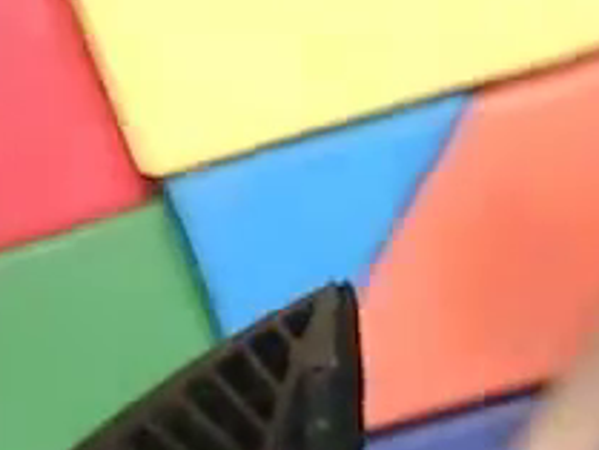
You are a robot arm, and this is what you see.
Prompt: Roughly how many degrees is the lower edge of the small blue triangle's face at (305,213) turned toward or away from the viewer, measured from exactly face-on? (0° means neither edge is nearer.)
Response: Away from the viewer by 20°

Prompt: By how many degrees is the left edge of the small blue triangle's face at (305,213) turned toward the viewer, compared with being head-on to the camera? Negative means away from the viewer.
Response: -6

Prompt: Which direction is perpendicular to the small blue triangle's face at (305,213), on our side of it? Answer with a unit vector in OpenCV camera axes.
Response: x=-0.09, y=0.35, z=-0.93

